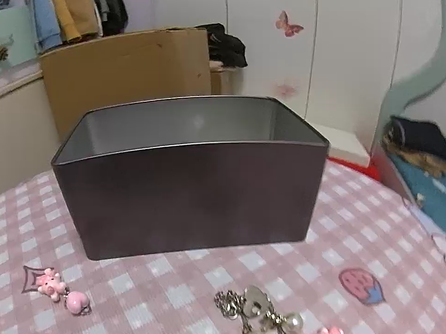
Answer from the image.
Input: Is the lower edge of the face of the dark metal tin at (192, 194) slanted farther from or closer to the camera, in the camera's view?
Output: Farther
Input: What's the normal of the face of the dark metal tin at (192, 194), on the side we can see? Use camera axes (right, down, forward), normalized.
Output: x=0.19, y=0.46, z=-0.86
